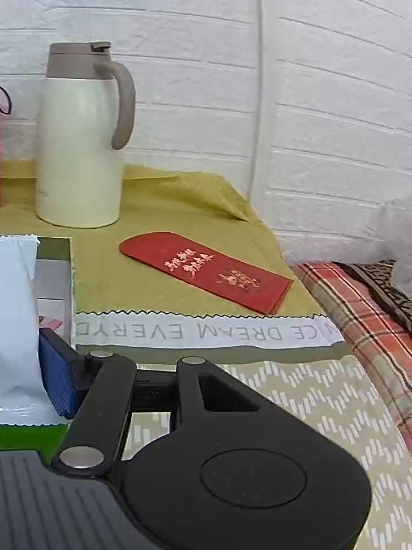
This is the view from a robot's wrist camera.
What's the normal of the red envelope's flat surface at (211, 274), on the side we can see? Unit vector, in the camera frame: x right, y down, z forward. [0.18, -0.87, -0.46]
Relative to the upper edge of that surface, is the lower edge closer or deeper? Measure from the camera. Closer
